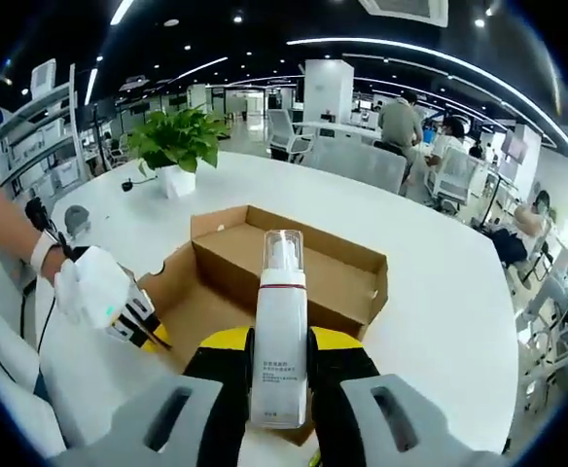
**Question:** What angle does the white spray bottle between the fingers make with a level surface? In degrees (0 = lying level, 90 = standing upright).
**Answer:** 14°

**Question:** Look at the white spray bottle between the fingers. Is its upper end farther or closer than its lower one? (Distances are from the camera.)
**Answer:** Farther

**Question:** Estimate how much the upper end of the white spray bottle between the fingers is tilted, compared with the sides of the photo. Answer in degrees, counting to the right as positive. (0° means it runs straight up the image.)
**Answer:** 2

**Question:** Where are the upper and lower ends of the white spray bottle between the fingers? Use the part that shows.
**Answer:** x=284, y=230 and x=276, y=428

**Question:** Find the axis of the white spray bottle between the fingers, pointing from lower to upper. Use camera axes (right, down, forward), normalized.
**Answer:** x=0.01, y=-0.80, z=0.60

